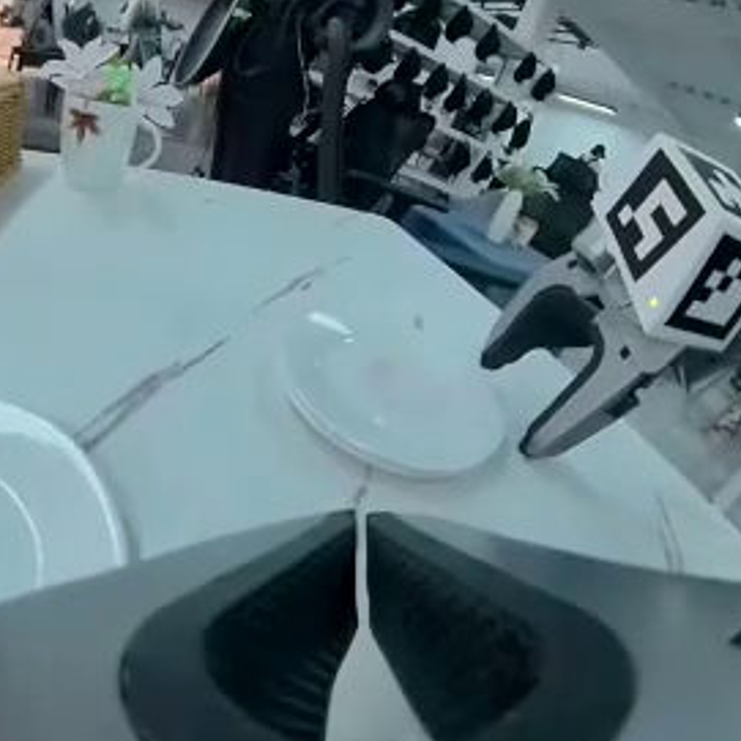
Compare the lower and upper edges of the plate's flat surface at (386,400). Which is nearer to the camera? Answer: Lower.
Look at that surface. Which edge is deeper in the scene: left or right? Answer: Right.
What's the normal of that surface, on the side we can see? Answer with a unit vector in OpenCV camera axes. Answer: x=0.34, y=-0.78, z=-0.53
